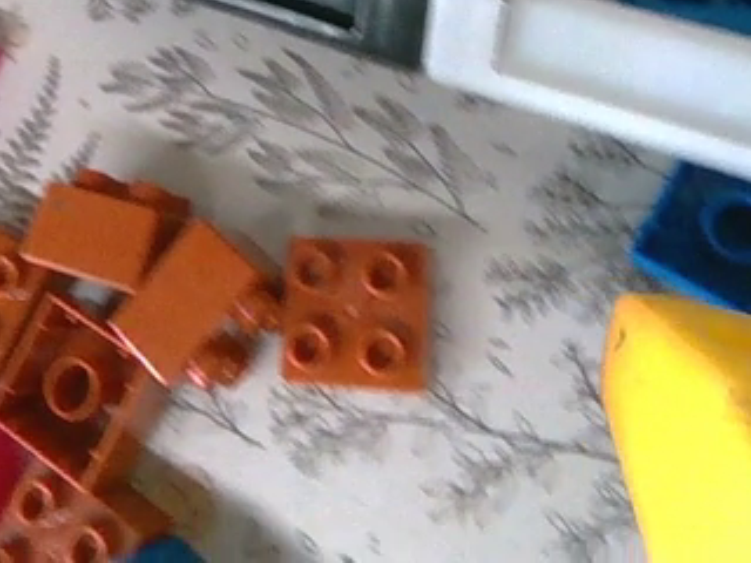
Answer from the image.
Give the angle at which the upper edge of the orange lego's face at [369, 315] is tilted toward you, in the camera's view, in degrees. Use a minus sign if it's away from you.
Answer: -4
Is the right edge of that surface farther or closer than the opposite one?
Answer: Closer.
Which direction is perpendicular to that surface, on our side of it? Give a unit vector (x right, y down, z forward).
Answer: (-0.14, -0.11, -0.99)
